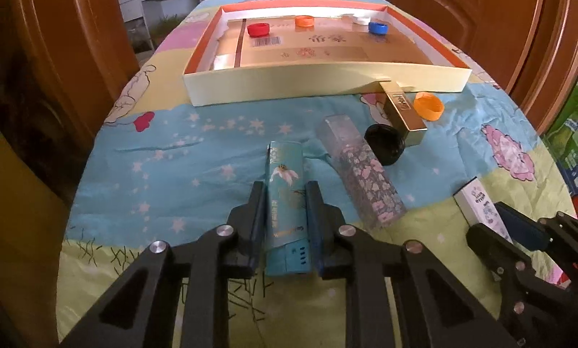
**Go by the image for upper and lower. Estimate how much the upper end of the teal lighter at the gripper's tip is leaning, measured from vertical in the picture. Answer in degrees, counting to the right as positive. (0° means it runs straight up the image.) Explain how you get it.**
Ends: upper x=284, y=141; lower x=288, y=275
Result: -2

